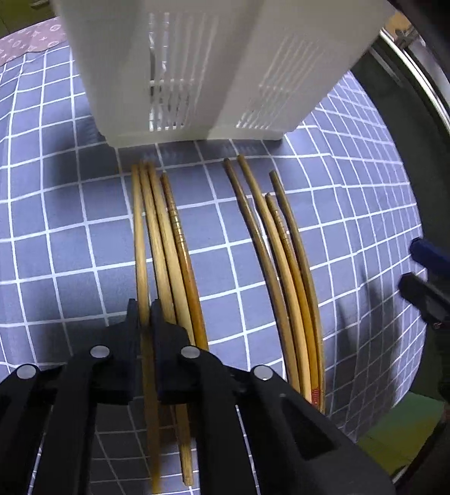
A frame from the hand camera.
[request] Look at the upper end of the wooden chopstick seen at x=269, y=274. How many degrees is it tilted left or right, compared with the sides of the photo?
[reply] left by 17°
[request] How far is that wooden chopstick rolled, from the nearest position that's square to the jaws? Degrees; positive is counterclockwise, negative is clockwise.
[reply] 21
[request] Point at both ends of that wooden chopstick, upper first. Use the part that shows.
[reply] x=223, y=159 and x=294, y=393
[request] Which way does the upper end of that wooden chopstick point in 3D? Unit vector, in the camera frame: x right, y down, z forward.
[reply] x=-0.35, y=-0.94, z=0.02
